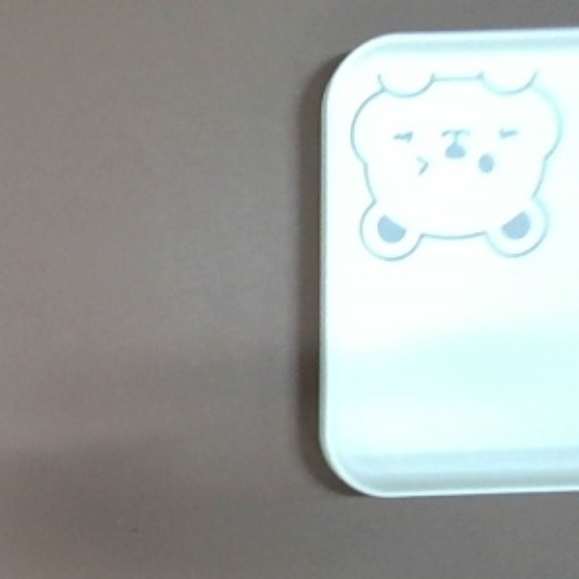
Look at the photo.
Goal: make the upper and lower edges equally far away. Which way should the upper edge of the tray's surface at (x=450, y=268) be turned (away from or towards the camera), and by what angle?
Turn it towards the camera by 6°
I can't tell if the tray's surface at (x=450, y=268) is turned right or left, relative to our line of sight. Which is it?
Right
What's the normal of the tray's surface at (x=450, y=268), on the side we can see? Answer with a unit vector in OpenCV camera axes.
x=0.41, y=-0.07, z=-0.91
